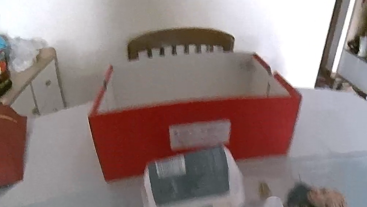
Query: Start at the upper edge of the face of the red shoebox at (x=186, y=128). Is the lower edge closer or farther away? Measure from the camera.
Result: farther away
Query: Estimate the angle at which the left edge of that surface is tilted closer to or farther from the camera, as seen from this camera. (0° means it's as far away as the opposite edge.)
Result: closer by 9 degrees
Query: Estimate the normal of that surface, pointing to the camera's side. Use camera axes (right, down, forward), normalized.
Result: x=0.11, y=0.48, z=-0.87
